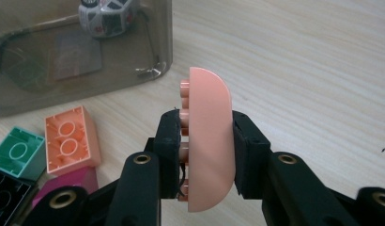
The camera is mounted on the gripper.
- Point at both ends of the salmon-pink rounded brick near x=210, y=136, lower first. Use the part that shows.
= x=212, y=212 and x=208, y=66
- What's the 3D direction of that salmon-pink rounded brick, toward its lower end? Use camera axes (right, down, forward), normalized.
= x=0.00, y=0.94, z=-0.34
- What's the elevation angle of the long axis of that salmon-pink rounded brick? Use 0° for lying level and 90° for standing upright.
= 7 degrees
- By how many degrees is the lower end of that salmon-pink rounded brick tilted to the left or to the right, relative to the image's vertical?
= right by 2 degrees
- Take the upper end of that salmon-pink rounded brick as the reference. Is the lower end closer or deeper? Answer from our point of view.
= closer
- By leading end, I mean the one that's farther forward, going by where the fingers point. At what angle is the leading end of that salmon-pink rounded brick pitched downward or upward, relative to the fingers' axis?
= up by 52 degrees
